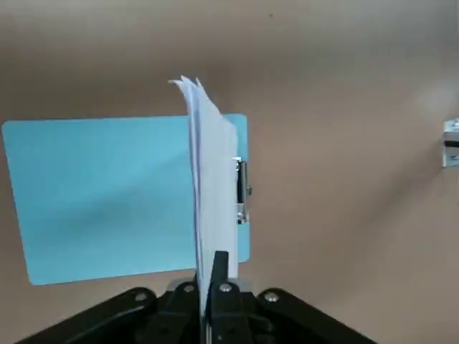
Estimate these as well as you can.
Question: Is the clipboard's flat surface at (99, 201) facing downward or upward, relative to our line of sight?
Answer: Down

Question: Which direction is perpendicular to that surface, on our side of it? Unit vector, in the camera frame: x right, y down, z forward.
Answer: (0.17, 0.15, -0.97)

